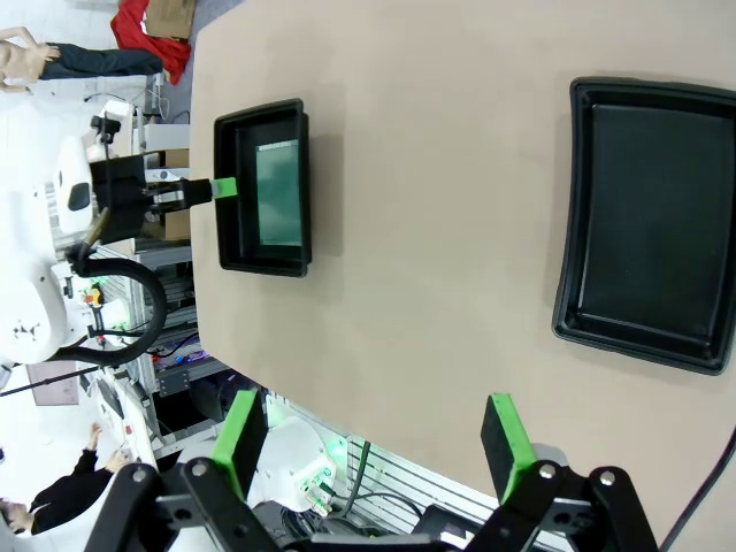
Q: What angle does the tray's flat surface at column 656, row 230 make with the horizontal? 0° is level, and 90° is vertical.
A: 0 deg.
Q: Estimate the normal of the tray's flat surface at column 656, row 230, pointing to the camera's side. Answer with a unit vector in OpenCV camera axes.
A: (-0.64, 0.14, -0.75)
